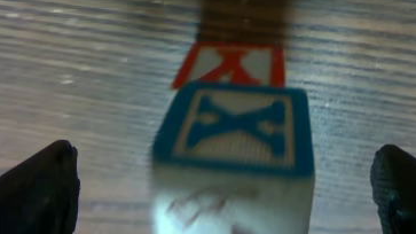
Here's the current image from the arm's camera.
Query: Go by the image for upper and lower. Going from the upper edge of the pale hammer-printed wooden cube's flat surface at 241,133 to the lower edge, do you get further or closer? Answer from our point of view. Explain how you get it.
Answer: Normal (right, down, forward): x=-0.05, y=-0.78, z=-0.63
Result: Closer
